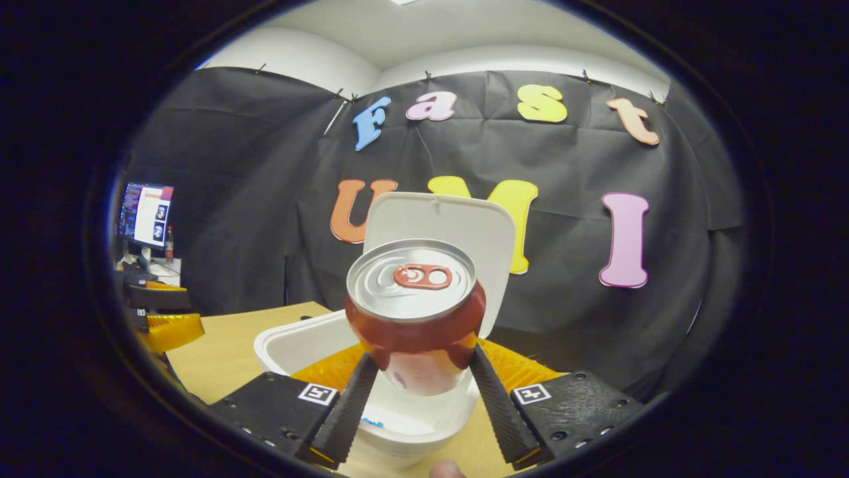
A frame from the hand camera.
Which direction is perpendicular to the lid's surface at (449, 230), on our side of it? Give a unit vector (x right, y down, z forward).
x=-0.39, y=0.00, z=-0.92

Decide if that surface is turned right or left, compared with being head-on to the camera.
Left

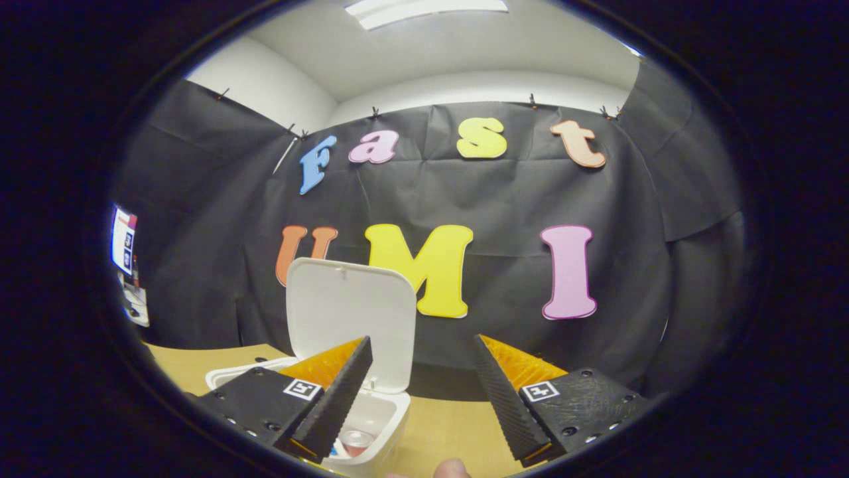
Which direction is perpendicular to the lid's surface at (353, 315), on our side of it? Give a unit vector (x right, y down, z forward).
x=-0.18, y=-0.14, z=-0.97

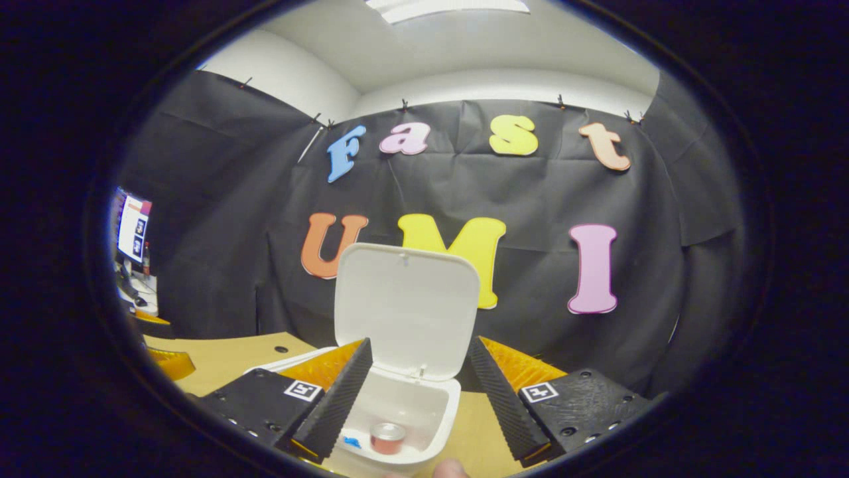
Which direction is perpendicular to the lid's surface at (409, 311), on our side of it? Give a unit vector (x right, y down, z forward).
x=-0.27, y=-0.08, z=-0.96

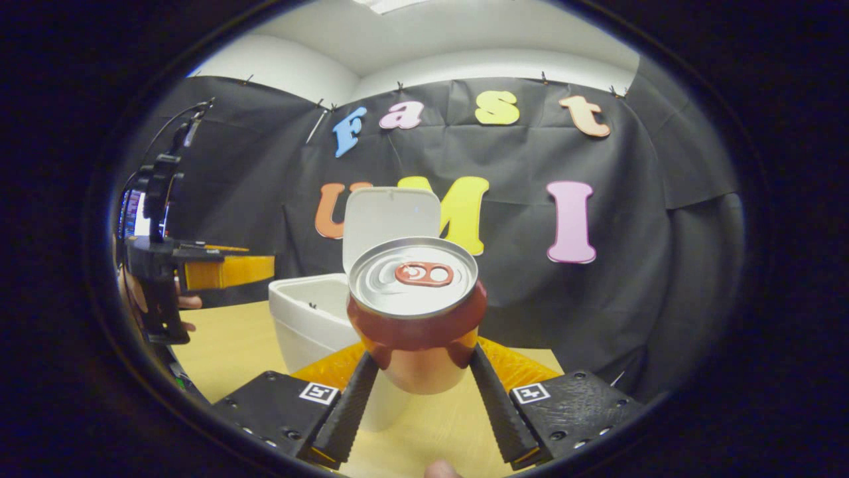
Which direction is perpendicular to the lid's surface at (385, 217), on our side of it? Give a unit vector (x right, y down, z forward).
x=-0.32, y=0.08, z=-0.95

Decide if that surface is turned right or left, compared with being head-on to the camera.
Left

